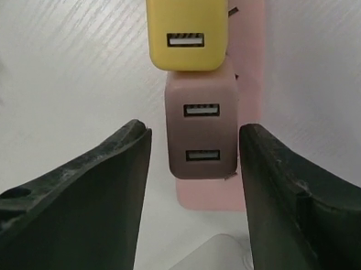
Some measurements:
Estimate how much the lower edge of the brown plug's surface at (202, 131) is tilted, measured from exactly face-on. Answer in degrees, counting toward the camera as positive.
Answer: -27
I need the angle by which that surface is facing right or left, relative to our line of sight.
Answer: Left by 3 degrees.
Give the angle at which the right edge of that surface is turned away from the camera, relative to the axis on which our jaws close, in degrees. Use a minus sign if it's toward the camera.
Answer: -3
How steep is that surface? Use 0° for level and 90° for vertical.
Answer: 2 degrees.
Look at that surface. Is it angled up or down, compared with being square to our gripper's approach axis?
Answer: Up.
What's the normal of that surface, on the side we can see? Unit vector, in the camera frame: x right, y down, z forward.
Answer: (-0.10, 0.46, -0.88)
